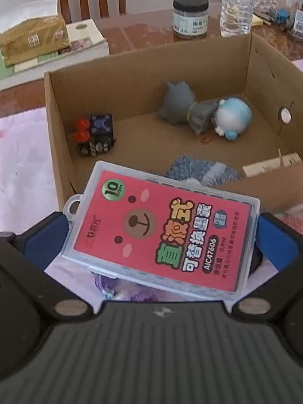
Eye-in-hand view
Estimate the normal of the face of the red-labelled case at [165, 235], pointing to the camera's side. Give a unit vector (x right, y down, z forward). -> (-0.04, -0.37, -0.93)
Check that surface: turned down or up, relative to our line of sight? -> up
